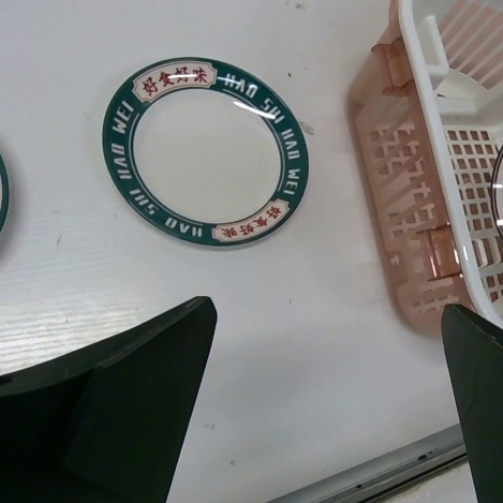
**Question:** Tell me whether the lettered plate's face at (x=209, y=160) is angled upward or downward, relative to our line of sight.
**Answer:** Upward.

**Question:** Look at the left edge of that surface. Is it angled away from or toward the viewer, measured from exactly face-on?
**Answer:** Toward the viewer.

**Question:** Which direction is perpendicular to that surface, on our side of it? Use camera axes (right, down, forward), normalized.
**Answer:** [0.26, -0.21, -0.94]

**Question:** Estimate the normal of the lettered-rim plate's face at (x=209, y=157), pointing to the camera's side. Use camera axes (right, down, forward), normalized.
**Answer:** [0.26, -0.21, -0.94]

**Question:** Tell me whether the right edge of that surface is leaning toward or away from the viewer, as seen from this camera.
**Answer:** Away from the viewer.

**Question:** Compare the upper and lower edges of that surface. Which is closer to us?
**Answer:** The lower edge.

